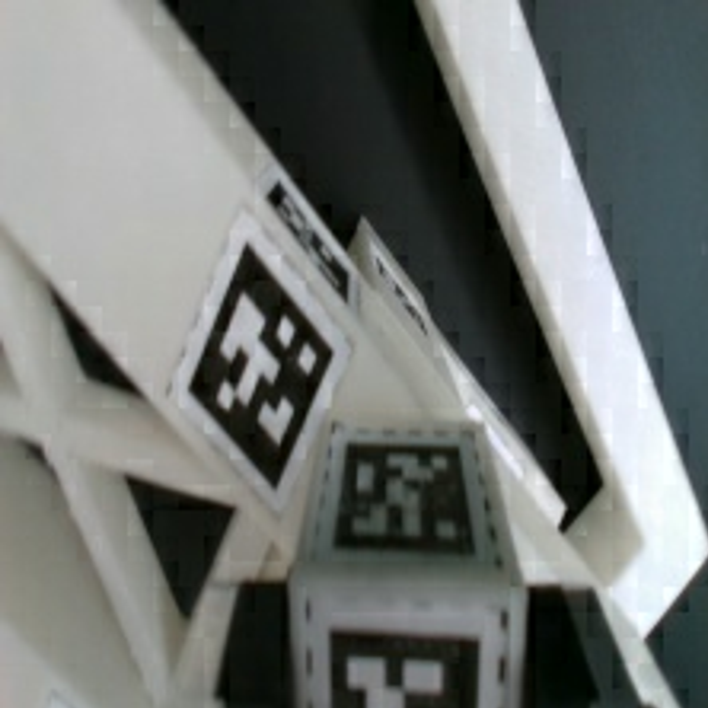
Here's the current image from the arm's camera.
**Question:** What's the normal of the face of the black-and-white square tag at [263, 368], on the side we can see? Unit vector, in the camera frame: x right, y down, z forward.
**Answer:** x=-0.01, y=0.24, z=-0.97

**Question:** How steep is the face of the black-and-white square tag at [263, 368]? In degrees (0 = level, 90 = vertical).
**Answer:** 4°

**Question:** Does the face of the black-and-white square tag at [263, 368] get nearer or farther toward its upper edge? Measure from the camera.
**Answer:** nearer

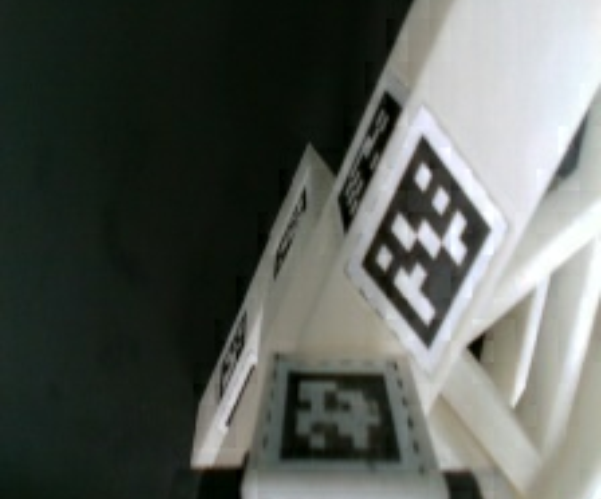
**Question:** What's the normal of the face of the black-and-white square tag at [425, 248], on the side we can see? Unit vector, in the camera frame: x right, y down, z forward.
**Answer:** x=0.00, y=0.31, z=-0.95

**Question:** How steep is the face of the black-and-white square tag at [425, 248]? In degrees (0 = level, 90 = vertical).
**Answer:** 1°

